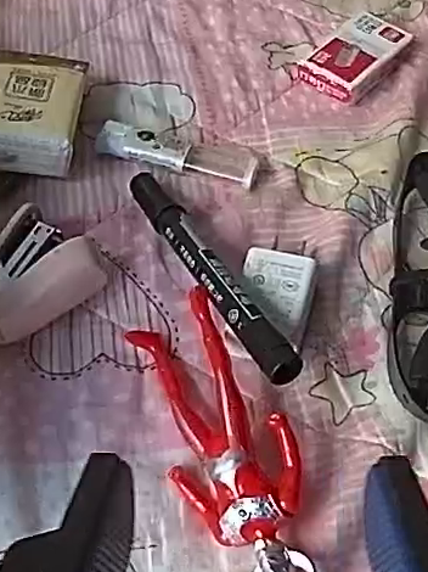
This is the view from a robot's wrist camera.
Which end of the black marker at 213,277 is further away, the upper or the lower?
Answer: upper
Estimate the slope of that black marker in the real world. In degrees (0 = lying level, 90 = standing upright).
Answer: 12 deg
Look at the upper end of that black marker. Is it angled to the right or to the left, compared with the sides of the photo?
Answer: left
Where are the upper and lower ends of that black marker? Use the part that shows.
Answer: 134,175 and 293,379
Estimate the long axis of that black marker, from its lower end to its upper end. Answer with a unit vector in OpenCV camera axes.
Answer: x=-0.46, y=-0.60, z=0.65
